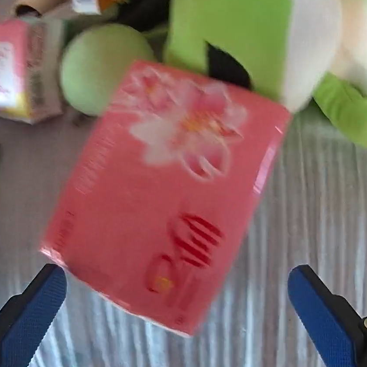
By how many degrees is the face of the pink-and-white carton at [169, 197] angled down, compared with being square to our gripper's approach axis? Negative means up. -25
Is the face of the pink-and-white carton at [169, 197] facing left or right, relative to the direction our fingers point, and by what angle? left by 6 degrees
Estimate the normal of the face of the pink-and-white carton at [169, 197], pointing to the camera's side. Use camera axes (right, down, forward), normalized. (-0.07, -0.19, -0.98)
